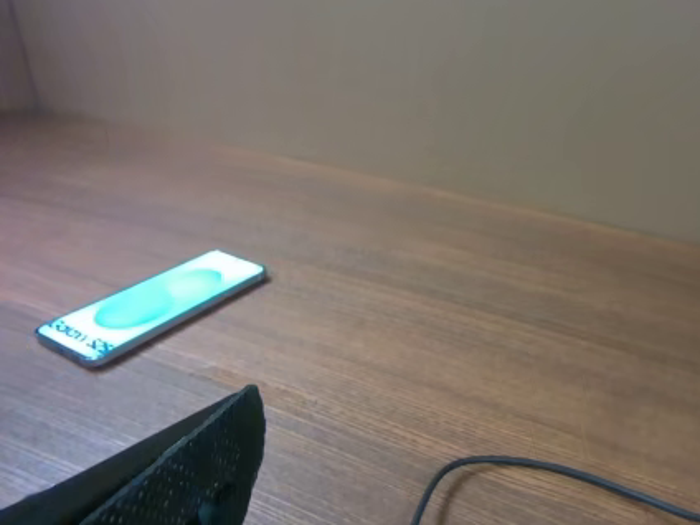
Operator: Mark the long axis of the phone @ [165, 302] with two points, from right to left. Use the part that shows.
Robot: [257, 256] and [51, 359]
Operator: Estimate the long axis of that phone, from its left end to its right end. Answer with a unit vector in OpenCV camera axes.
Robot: [0.65, -0.41, 0.64]
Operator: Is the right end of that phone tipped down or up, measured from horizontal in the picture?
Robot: Up
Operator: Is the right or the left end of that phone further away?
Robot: Right
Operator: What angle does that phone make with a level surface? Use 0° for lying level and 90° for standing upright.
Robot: 0 degrees
